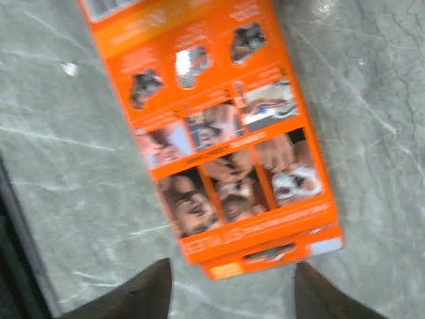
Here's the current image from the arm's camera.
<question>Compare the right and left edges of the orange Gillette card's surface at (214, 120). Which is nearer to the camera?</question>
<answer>The right edge.</answer>
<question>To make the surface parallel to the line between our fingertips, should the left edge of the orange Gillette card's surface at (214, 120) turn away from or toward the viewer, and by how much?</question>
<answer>Turn it 7° toward the viewer.</answer>
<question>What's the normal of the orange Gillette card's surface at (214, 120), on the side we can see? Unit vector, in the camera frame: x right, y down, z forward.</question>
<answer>[-0.22, 0.12, -0.97]</answer>
